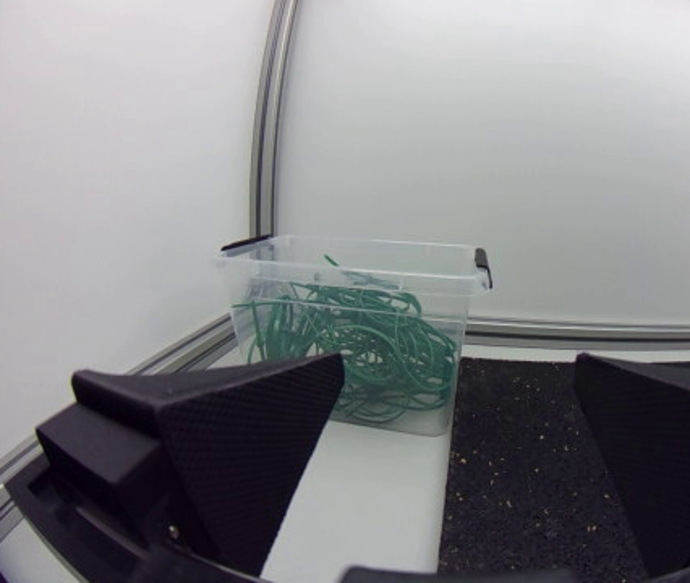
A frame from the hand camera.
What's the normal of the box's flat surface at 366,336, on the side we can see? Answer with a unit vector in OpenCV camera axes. (-0.36, 0.38, -0.85)
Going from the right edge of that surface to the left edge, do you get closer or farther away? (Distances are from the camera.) Farther away.
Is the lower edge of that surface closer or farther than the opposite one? Farther.
